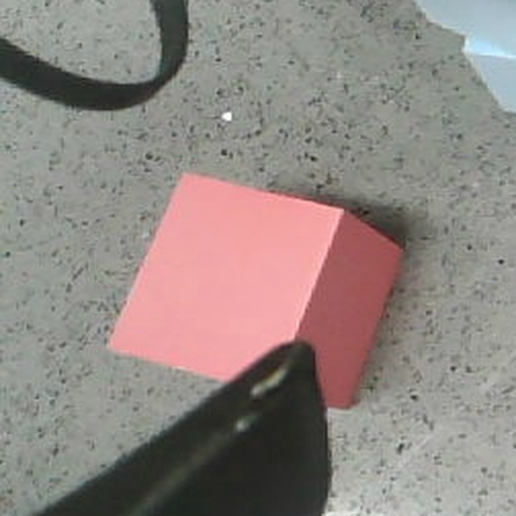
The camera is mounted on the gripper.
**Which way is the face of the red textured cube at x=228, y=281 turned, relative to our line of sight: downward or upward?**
up

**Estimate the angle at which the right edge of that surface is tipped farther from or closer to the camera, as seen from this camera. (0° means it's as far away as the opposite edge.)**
28° closer

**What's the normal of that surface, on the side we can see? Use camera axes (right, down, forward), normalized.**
(-0.45, -0.22, -0.87)

